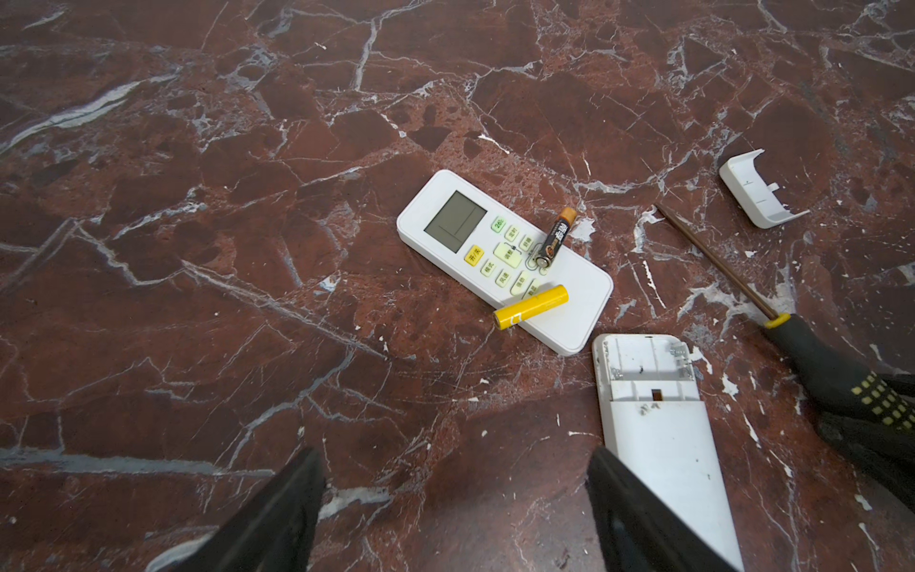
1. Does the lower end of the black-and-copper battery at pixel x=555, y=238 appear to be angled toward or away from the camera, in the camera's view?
toward
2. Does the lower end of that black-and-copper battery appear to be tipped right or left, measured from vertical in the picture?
left
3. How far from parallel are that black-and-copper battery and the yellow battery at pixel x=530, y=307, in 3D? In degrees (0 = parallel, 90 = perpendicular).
35 degrees
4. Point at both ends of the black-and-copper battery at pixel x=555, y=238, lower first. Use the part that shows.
x=539, y=266 and x=572, y=208
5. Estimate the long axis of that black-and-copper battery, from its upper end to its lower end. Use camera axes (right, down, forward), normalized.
[-0.54, 0.73, -0.42]
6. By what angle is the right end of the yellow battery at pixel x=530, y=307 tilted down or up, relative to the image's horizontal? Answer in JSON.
{"direction": "up", "degrees": 23}
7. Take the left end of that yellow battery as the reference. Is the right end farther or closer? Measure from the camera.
farther
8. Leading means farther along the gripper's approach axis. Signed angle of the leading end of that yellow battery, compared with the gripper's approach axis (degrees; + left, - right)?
-71
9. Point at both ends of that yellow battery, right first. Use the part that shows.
x=567, y=291 and x=495, y=322
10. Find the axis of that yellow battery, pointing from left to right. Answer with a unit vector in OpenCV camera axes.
[0.92, -0.34, 0.20]
